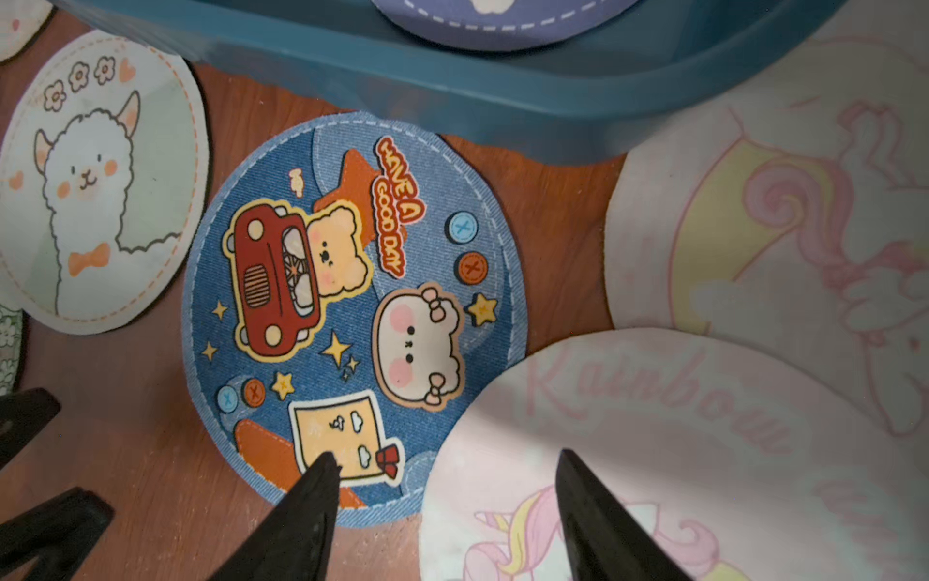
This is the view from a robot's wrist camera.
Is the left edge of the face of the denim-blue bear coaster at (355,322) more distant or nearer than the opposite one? More distant
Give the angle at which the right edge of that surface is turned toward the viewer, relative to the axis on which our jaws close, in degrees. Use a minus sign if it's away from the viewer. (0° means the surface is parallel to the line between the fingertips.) 12
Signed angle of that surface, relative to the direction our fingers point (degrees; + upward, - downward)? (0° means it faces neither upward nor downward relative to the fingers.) 28
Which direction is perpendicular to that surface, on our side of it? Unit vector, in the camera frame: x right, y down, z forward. (-0.18, -0.02, -0.98)
